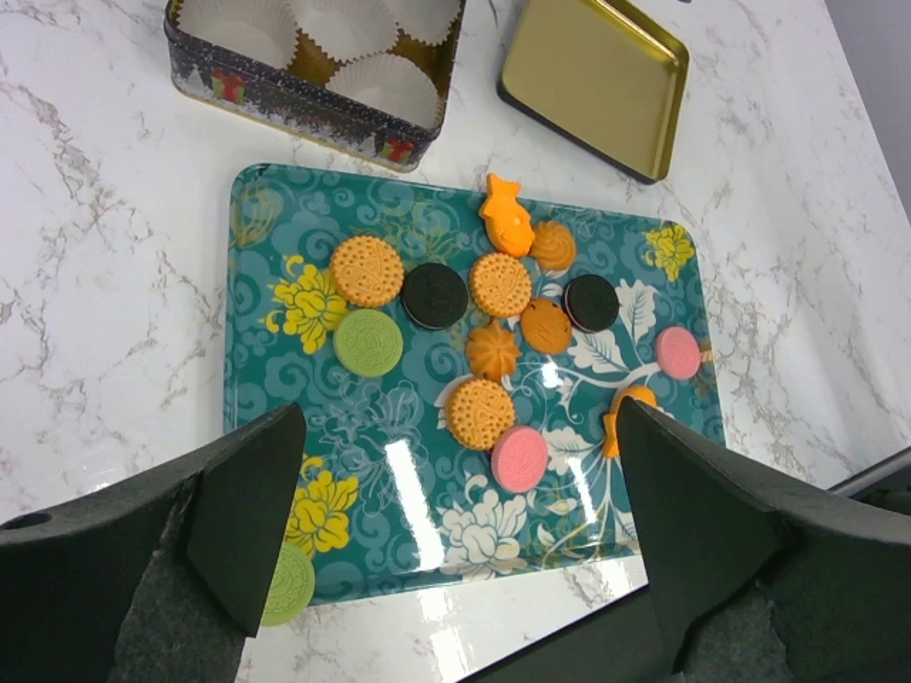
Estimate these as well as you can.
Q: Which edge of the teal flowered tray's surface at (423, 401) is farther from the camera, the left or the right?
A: right
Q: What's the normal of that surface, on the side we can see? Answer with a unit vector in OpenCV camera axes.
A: [0.38, -0.21, -0.90]
